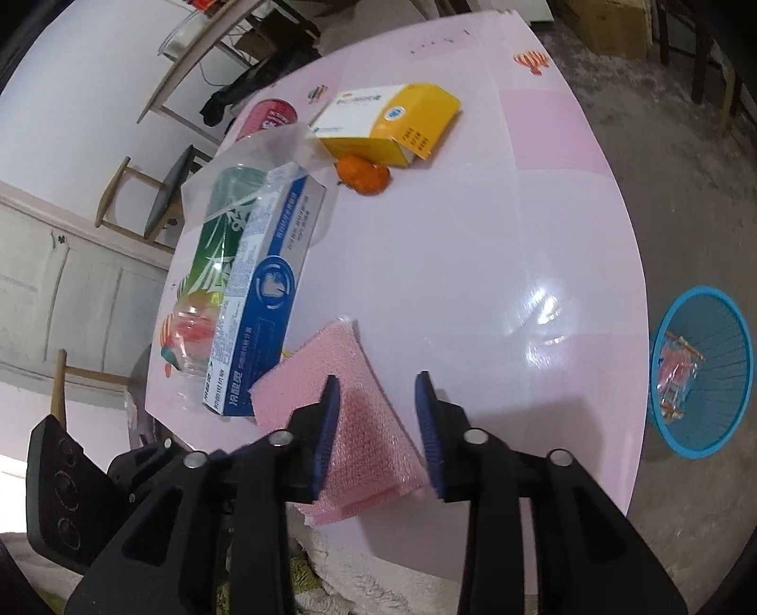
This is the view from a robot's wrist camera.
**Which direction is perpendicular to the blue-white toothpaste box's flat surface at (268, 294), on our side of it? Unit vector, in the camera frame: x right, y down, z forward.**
[0.87, 0.09, -0.49]

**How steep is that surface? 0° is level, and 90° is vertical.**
88°

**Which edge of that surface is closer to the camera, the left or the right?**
Left

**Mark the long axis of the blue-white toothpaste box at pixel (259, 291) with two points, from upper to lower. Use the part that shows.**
(304, 170) and (228, 416)

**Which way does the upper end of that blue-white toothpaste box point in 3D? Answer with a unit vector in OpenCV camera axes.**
[0.22, -0.95, 0.22]

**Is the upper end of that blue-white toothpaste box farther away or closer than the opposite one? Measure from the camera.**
Farther away

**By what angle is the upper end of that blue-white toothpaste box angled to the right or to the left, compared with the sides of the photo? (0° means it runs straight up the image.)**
Right by 17°

